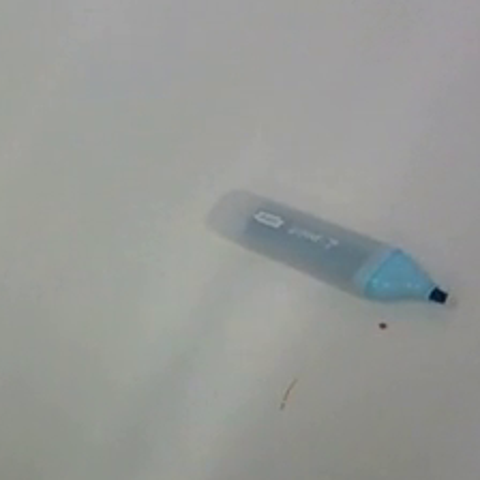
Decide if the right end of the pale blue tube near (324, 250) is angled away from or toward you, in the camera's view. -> toward
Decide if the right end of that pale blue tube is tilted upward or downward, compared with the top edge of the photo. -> down
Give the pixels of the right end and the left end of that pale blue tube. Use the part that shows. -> (447, 299) and (215, 207)
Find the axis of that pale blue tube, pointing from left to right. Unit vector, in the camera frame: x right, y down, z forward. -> x=0.76, y=0.37, z=-0.54
